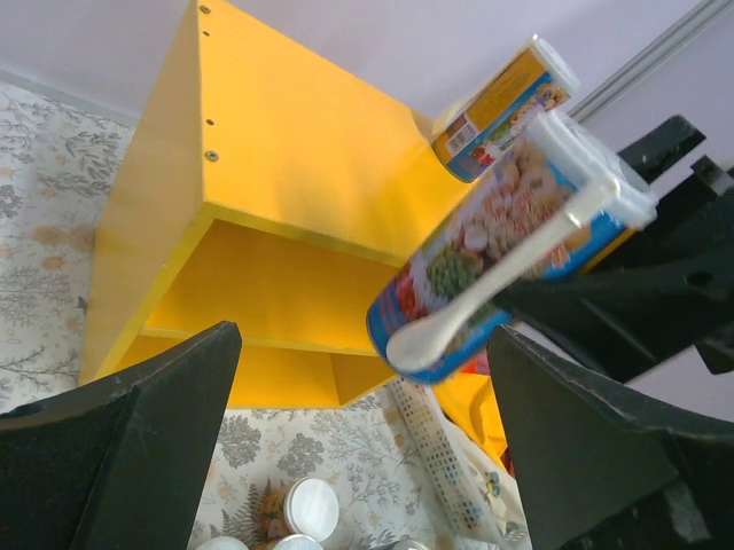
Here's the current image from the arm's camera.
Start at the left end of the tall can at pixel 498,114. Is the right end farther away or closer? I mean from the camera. Closer
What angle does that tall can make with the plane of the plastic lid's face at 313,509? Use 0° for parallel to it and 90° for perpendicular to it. 89°
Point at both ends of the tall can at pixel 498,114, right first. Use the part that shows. 559,56 and 445,166
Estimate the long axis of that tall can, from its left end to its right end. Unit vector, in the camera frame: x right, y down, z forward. [0.60, -0.54, -0.59]
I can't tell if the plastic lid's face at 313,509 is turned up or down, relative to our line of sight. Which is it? Up
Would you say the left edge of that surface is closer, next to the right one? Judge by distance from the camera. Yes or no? Yes
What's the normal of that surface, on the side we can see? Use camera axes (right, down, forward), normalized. [0.60, -0.52, -0.61]
